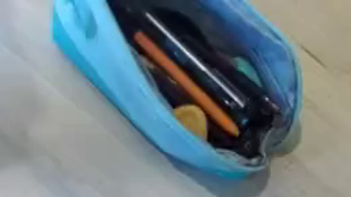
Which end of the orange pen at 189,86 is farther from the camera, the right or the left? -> left
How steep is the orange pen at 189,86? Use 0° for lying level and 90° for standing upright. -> 6°
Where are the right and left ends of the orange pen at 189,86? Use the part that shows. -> 238,135 and 135,32
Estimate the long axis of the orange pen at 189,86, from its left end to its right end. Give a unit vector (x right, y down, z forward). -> [0.68, 0.67, -0.28]
